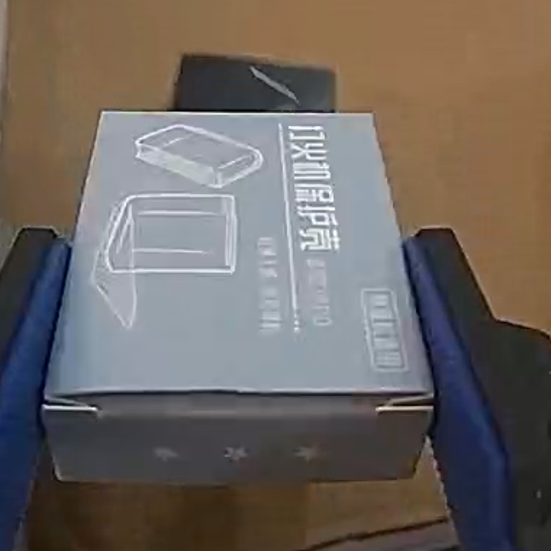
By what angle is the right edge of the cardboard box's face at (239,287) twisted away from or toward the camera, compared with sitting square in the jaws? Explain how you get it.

Normal (right, down, forward): [0.05, -0.73, -0.69]
Line between the fingertips: [1.00, 0.00, 0.06]
Result: 1 degree away

